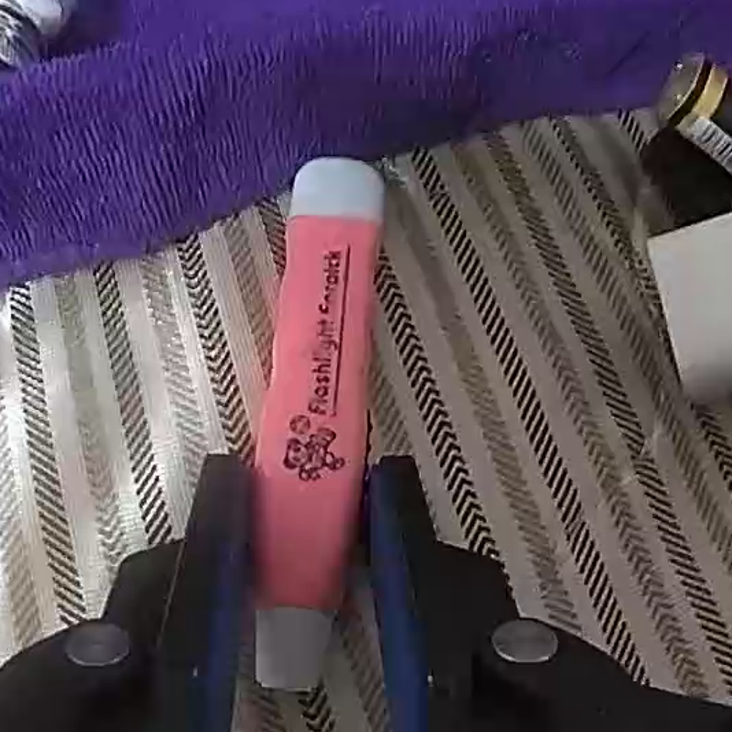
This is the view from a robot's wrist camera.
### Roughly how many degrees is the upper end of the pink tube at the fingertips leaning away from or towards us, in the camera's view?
Away by 22 deg.

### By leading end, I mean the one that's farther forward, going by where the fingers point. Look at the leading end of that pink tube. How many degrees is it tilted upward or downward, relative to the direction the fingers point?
Up by 44 deg.

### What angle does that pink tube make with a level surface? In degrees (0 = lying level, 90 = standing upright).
1 deg.

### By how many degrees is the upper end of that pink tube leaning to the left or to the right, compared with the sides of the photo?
Right by 6 deg.

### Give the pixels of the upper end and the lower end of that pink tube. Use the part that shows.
(343, 159) and (286, 690)

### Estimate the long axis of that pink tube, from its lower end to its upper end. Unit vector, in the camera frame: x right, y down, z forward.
x=0.07, y=-0.91, z=0.41

